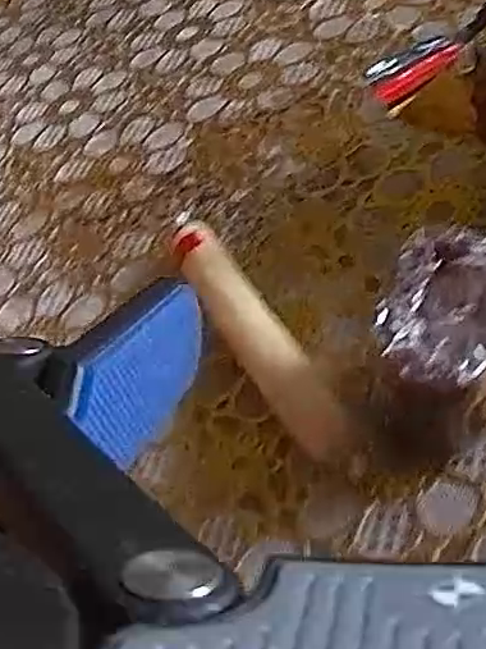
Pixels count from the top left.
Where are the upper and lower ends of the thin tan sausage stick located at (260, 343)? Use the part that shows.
(179, 224) and (345, 460)
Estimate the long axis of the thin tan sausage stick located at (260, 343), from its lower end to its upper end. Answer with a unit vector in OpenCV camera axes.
x=-0.42, y=-0.62, z=0.66
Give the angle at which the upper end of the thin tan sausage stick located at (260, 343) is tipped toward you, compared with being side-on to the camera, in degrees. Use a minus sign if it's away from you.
-41
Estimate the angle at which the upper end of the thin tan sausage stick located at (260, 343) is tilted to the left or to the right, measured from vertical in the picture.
left by 35 degrees
